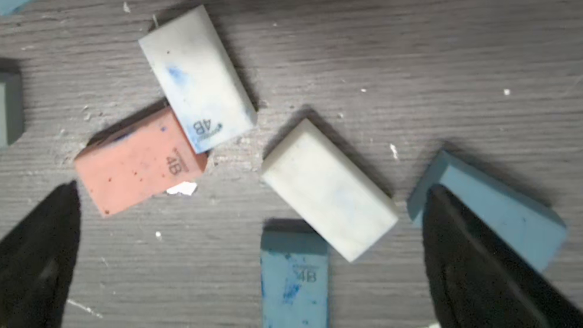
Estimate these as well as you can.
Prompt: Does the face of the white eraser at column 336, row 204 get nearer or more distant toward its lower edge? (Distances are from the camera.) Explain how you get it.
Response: Normal (right, down, forward): [-0.06, 0.53, -0.84]
Result: More distant.

